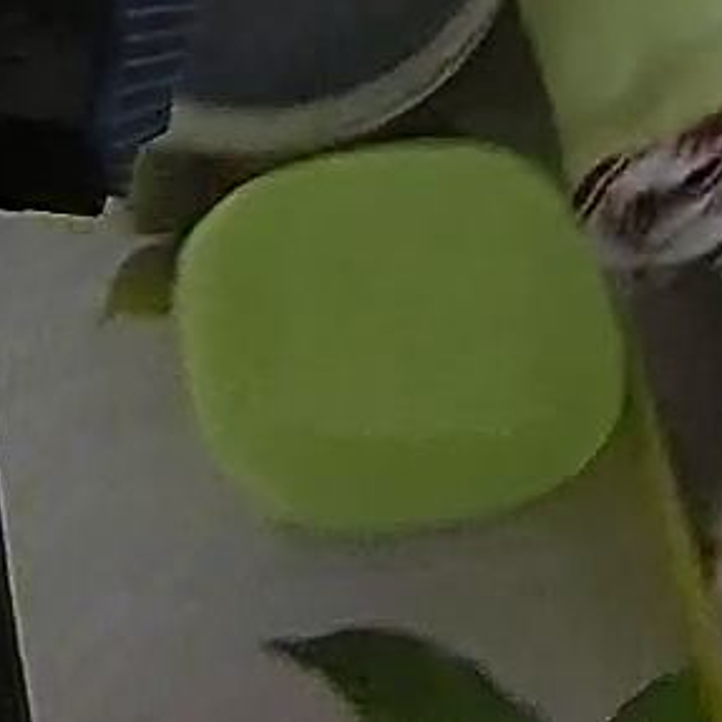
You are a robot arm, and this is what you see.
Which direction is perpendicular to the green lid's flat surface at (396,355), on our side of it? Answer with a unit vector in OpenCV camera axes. (0.02, -0.02, -1.00)
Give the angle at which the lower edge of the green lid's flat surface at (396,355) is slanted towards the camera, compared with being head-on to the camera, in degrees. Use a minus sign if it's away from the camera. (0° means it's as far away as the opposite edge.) 1
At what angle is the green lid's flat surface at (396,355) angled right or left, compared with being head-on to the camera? 2° right
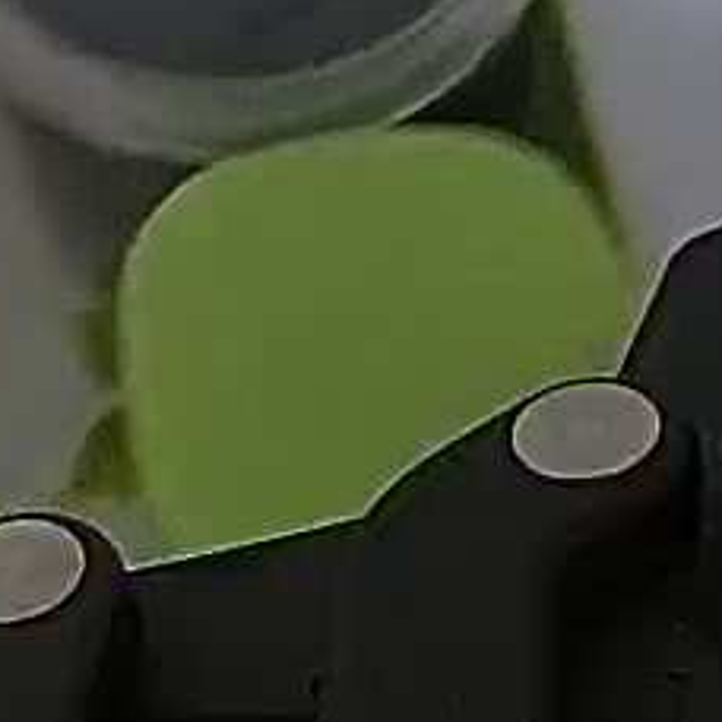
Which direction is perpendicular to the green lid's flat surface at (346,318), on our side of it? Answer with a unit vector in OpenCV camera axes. (-0.04, -0.35, -0.93)
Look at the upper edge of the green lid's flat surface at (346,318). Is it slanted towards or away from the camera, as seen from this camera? Away
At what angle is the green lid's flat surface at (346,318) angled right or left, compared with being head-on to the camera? 3° left
